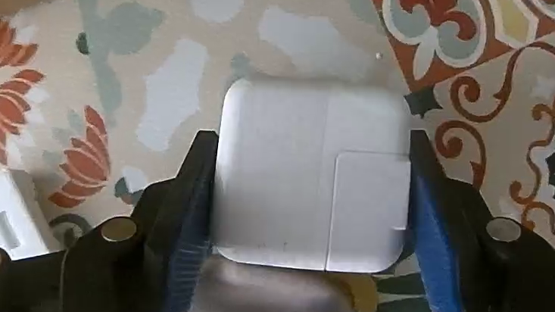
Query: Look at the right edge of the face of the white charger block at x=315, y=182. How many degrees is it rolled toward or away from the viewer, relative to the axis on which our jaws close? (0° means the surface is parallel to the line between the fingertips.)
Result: 1° away from the viewer
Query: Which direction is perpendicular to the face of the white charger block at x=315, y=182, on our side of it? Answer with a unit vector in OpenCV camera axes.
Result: (-0.03, -0.05, -1.00)
